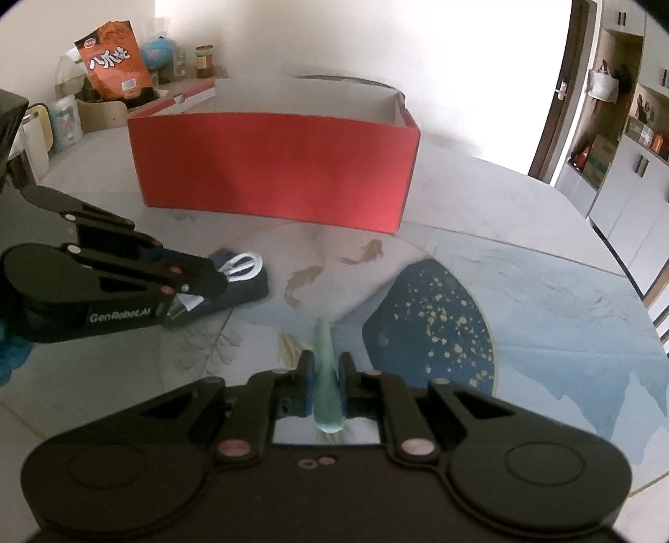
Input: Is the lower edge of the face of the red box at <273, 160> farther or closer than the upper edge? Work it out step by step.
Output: Normal (right, down, forward): x=-0.12, y=0.70, z=-0.70
Result: Farther.
